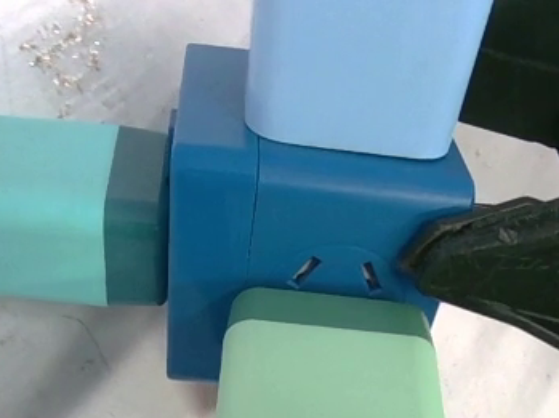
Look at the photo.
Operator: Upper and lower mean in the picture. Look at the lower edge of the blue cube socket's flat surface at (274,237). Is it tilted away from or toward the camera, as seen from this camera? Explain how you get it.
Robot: Normal (right, down, forward): (-0.02, 0.48, -0.88)
Result: Away
